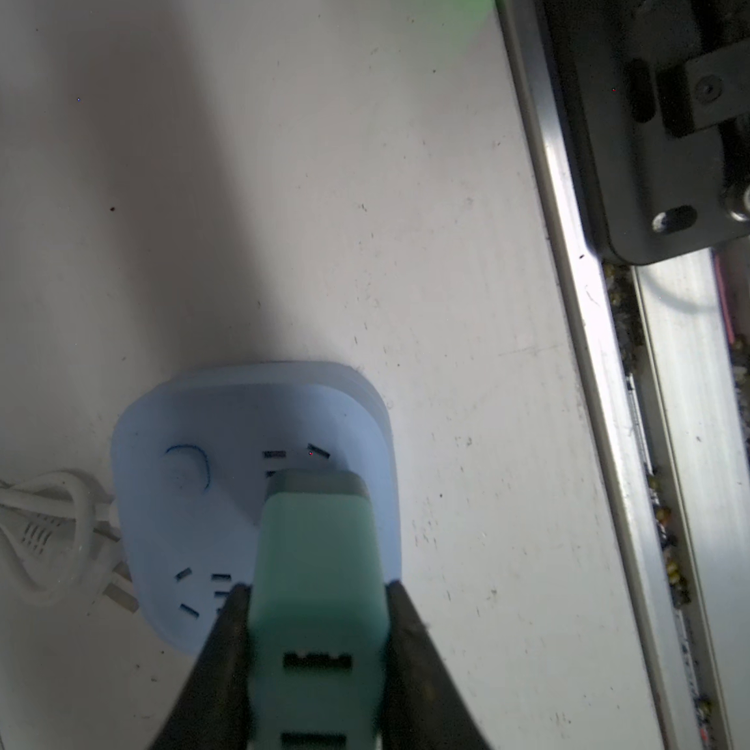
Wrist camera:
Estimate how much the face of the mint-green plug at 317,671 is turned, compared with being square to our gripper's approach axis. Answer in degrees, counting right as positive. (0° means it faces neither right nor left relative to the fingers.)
-3
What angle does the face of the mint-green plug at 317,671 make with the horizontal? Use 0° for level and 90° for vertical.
9 degrees
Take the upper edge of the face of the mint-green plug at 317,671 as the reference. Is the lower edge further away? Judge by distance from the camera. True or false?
True
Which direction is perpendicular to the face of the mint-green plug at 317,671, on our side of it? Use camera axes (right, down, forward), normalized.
x=0.10, y=0.19, z=-0.98
